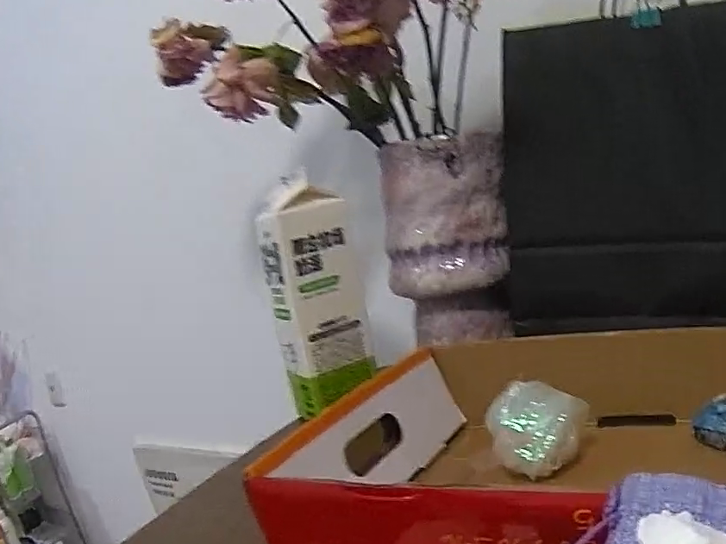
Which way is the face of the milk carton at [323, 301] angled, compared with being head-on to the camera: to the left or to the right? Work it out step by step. Normal (right, down, forward): [0.42, 0.00, -0.91]
Result: right
